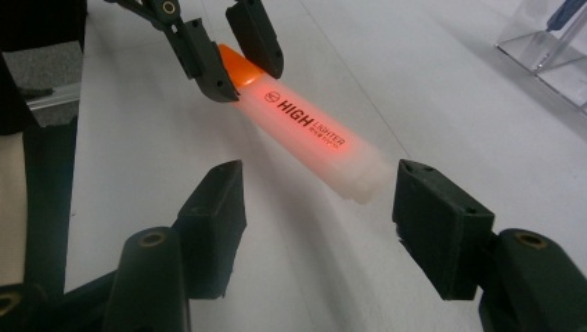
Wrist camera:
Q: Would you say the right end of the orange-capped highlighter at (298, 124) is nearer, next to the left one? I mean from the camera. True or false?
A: true
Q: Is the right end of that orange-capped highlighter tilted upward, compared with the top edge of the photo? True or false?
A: false
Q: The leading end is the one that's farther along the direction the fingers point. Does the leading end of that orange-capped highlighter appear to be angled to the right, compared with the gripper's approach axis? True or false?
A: false
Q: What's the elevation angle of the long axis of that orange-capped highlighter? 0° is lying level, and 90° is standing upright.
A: 0 degrees
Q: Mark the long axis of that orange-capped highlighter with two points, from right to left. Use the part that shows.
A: (379, 192) and (213, 54)
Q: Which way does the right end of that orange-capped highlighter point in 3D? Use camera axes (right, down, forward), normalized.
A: x=0.66, y=0.62, z=-0.43
